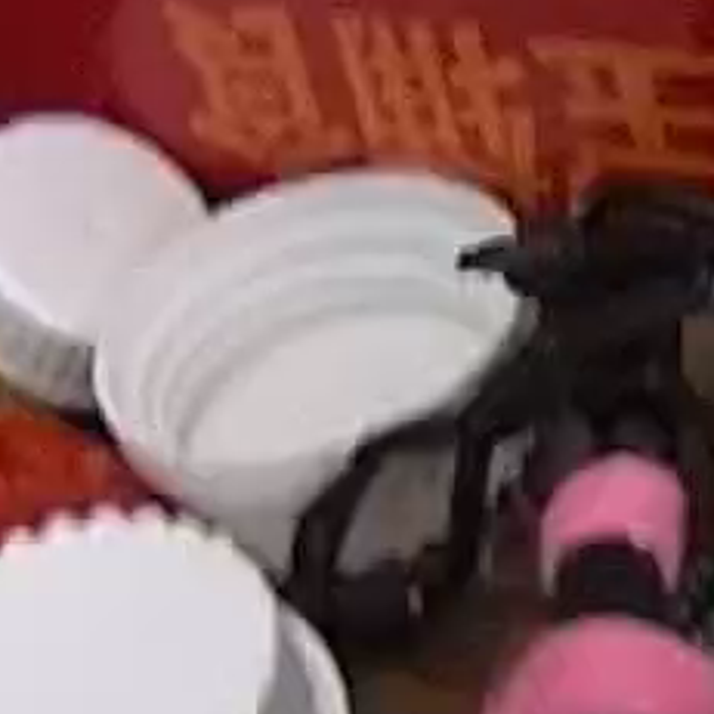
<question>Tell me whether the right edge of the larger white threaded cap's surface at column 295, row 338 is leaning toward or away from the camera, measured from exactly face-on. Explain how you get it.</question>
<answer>Normal (right, down, forward): (-0.35, -0.70, -0.62)
Result: Toward the camera</answer>
